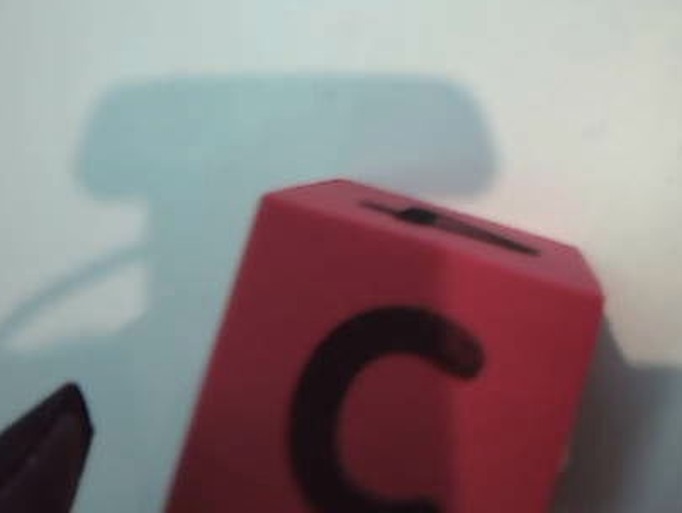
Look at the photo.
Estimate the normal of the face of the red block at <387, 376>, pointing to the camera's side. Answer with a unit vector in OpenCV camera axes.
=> [-0.22, 0.10, -0.97]
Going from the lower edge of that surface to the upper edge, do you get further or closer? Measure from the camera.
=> closer
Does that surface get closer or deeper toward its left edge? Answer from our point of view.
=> deeper
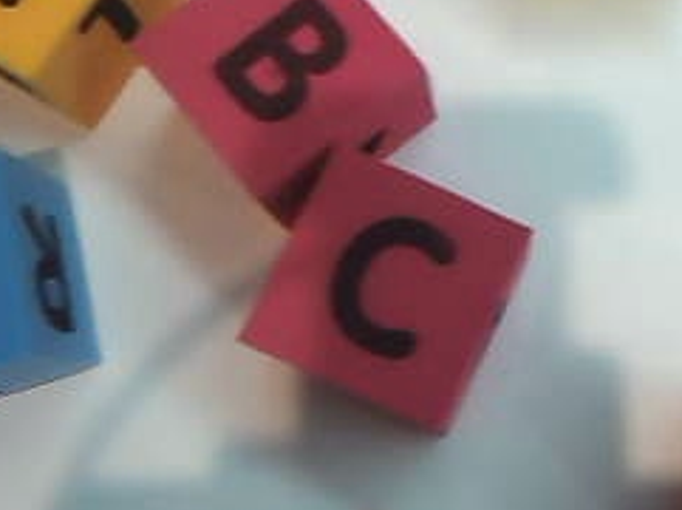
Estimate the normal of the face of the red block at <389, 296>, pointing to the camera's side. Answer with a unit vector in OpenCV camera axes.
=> [-0.12, -0.15, -0.98]
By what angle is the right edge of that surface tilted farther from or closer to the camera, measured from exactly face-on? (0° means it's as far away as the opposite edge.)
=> closer by 5°
